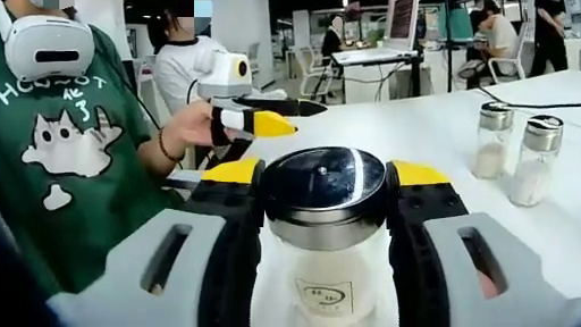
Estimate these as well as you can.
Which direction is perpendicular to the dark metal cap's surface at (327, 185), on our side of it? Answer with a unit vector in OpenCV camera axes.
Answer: [-0.12, -0.74, -0.66]
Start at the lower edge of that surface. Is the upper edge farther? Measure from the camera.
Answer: yes
